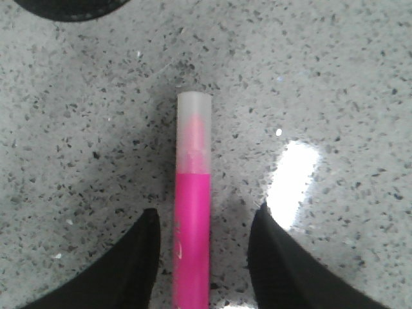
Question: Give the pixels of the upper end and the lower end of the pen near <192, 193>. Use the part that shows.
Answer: <197, 91> and <187, 308>

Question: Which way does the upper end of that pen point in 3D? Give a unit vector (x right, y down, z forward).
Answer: (0.04, -1.00, 0.07)

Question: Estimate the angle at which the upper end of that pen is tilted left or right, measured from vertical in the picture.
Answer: right by 3°

